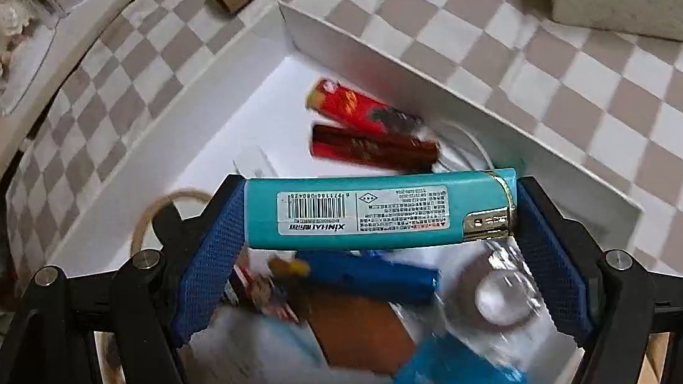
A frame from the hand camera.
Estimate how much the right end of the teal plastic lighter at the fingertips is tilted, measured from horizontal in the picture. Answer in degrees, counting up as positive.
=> 4
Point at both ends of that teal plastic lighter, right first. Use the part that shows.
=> x=519, y=197 and x=240, y=217
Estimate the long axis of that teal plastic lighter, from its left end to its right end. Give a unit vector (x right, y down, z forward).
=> x=0.99, y=-0.06, z=-0.09
